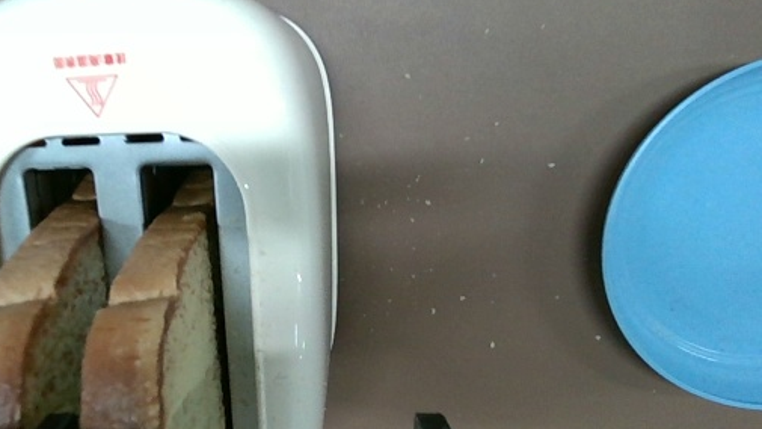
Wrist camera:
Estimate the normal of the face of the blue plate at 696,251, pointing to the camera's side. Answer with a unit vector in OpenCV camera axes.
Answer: (0.13, 0.22, -0.97)
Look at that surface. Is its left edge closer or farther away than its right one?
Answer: Closer
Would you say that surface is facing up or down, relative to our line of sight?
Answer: Down
